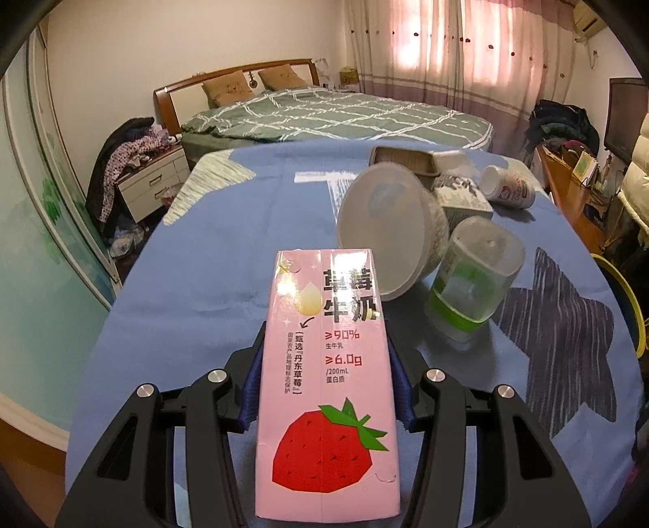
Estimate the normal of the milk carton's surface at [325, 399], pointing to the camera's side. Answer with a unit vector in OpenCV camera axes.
[-0.06, -0.69, -0.73]
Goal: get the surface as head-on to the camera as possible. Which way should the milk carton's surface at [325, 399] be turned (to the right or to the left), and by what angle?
Turn it 3 deg right
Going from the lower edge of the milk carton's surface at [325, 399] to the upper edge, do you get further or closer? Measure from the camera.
Further
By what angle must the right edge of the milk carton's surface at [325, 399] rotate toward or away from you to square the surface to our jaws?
Turn it 5 deg away from me
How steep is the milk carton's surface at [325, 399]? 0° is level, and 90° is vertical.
1 deg
